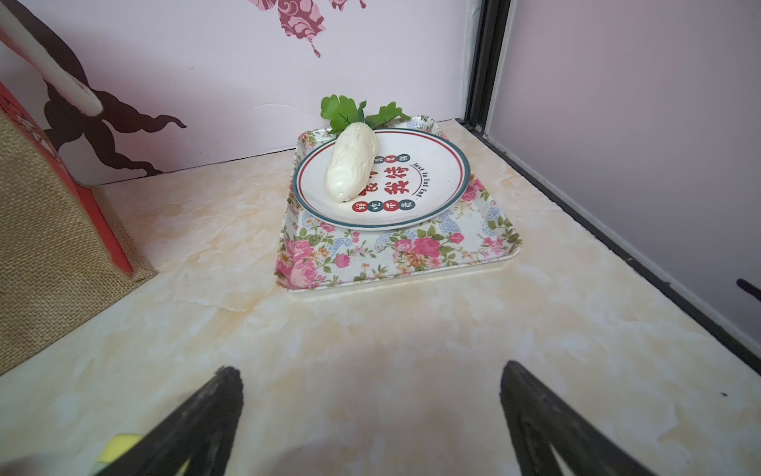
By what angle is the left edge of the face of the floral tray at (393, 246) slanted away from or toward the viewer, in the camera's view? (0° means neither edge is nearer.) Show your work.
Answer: Normal (right, down, forward): x=-0.05, y=-0.71, z=-0.70
Result: 1° away from the viewer
